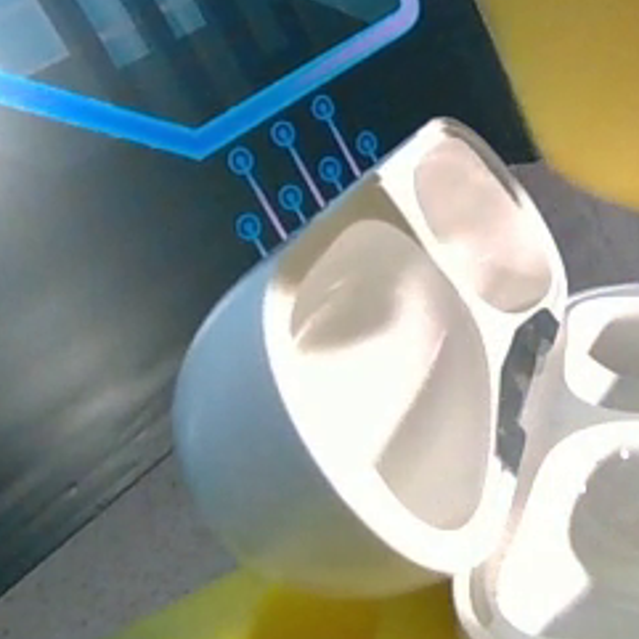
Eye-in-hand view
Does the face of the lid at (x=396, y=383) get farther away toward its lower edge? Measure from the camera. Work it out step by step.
Normal (right, down, forward): x=0.71, y=-0.54, z=-0.46
Result: No.
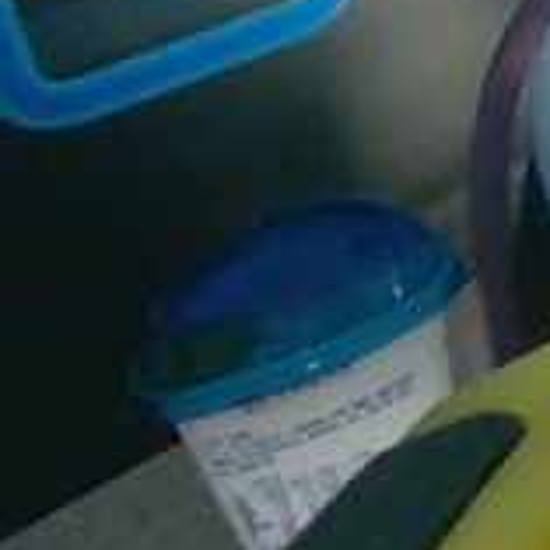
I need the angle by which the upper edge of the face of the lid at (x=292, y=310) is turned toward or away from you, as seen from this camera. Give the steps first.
Normal (right, down, forward): x=-0.27, y=-0.80, z=-0.54
Result: 54 deg away.
